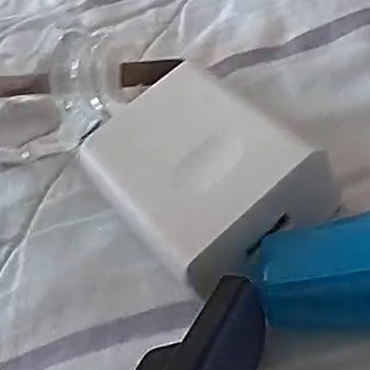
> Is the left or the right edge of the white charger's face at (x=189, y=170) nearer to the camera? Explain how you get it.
Normal (right, down, forward): (-0.38, -0.57, -0.73)
Result: Right
